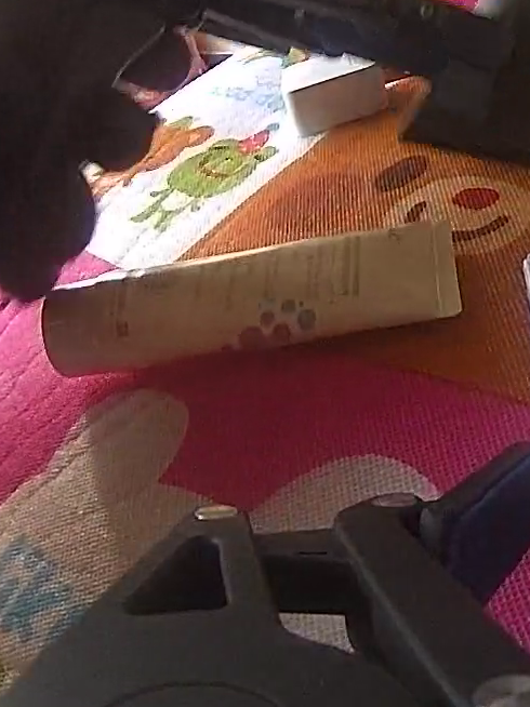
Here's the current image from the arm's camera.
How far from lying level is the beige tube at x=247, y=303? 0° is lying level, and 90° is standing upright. 7°
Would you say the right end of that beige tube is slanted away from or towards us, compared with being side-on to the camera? towards
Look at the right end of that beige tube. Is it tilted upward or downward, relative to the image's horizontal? up
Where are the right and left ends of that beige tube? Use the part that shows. x=456, y=268 and x=44, y=339
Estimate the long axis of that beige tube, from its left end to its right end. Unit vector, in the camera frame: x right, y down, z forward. [0.95, -0.16, -0.25]
